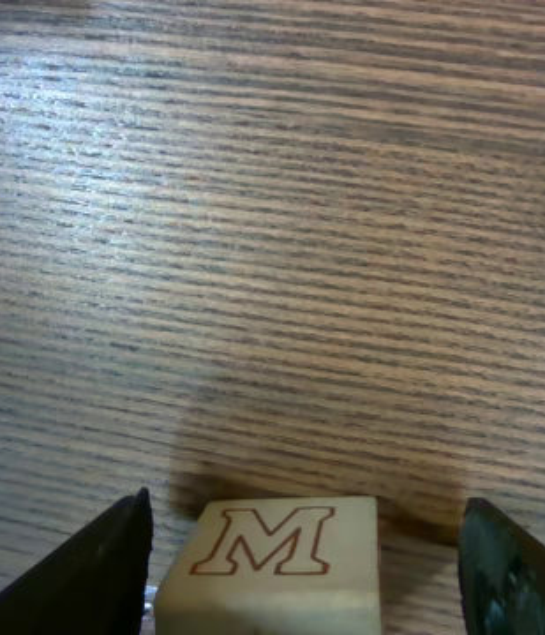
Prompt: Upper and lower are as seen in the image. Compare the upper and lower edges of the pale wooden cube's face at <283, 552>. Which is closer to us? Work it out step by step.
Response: Normal (right, down, forward): x=-0.08, y=-0.99, z=-0.14
Result: the lower edge

